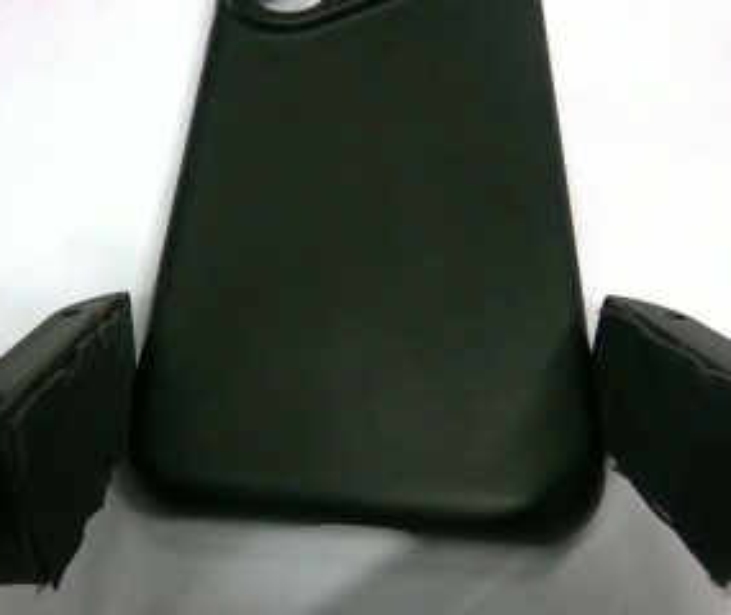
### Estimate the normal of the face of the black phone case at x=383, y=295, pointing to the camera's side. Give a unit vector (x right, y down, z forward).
x=0.05, y=-0.39, z=-0.92

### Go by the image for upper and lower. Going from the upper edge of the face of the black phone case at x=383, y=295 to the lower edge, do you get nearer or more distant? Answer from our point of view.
nearer

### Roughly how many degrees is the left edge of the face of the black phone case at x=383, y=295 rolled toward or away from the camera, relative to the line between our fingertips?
away by 2°

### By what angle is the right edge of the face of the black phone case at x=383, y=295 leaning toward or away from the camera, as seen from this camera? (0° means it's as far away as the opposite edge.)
away by 5°

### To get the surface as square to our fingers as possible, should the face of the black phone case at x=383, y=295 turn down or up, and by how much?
turn it down by 40°

